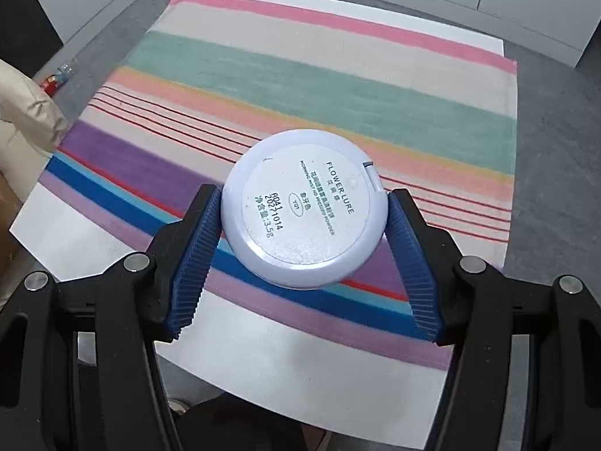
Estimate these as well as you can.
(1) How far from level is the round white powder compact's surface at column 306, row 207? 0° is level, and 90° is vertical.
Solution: 7°
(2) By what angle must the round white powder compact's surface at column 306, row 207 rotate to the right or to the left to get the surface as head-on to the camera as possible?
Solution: turn it 2° left
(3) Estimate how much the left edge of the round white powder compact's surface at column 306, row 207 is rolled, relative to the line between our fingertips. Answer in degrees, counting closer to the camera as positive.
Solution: 1
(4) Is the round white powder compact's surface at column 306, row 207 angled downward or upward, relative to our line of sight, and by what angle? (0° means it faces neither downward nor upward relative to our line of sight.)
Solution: 16° up
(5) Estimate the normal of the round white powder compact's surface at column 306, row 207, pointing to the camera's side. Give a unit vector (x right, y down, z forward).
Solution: (0.02, -0.23, -0.97)
